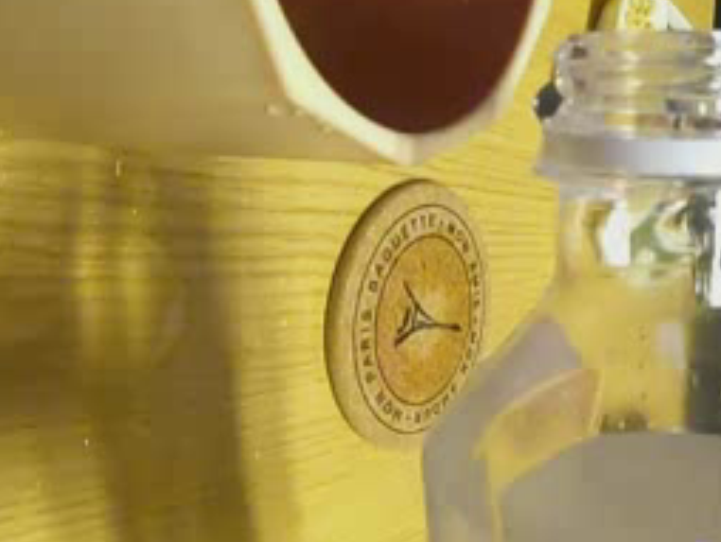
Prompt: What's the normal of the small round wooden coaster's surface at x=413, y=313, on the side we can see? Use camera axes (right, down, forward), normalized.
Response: [0.77, 0.02, -0.64]

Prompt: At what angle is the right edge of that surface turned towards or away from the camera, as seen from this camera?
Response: 54° away

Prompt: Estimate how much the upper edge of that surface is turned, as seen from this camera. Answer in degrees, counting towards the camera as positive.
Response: 4

